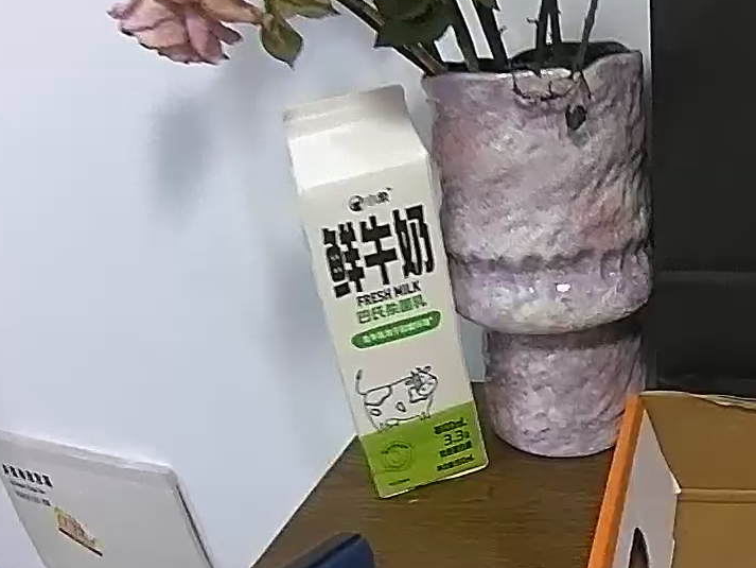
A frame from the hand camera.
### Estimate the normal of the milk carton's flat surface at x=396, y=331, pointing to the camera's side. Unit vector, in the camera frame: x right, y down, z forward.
(0.16, 0.30, -0.94)

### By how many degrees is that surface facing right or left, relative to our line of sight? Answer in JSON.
{"direction": "right", "degrees": 11}

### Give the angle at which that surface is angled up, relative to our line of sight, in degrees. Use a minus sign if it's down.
-21

